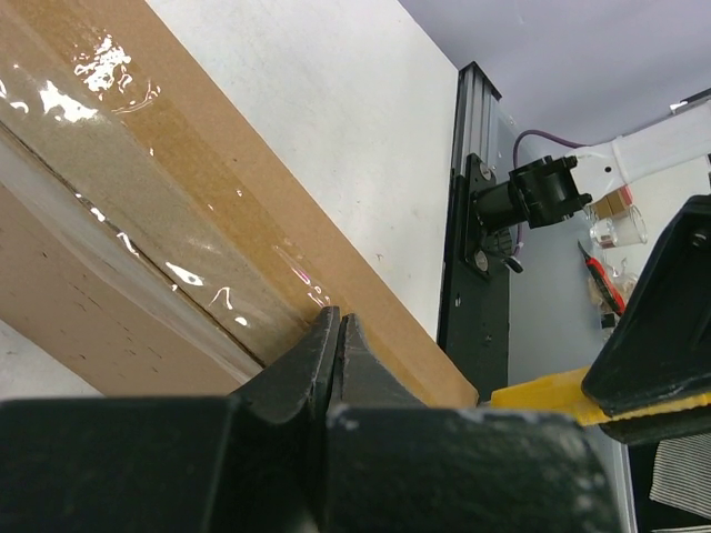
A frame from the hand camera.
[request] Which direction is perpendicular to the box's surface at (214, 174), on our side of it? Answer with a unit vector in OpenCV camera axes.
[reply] x=0.69, y=-0.29, z=-0.66
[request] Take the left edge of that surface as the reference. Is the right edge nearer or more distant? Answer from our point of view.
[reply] more distant
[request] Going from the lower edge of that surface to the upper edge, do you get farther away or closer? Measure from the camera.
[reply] farther away
